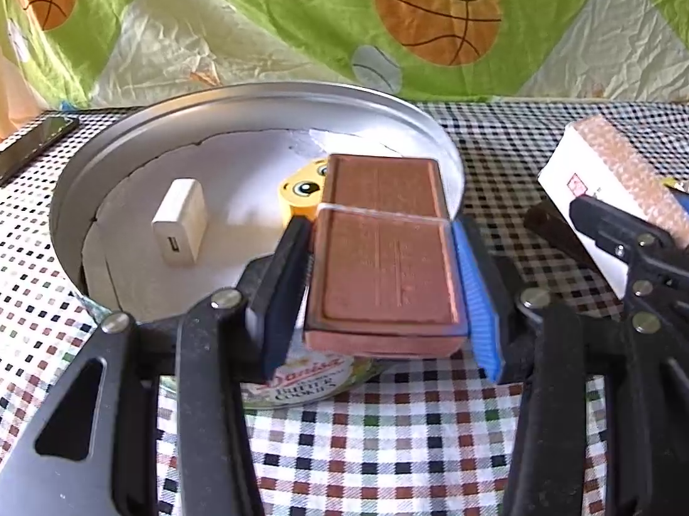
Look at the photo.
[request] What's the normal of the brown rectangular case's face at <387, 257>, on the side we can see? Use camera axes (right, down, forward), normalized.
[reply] x=0.01, y=-0.59, z=-0.81
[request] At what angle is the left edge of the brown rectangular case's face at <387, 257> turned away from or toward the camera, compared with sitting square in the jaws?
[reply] 4° toward
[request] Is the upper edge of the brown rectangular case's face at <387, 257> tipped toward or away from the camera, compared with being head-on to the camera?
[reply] away
